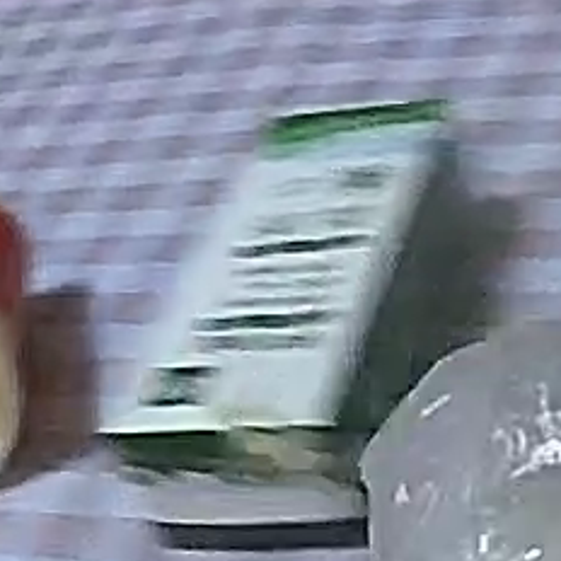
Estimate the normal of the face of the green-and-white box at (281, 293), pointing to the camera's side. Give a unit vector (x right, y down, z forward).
x=-0.30, y=-0.78, z=-0.55
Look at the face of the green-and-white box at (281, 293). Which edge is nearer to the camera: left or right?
the right edge
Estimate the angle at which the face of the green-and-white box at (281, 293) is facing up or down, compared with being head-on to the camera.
54 degrees up
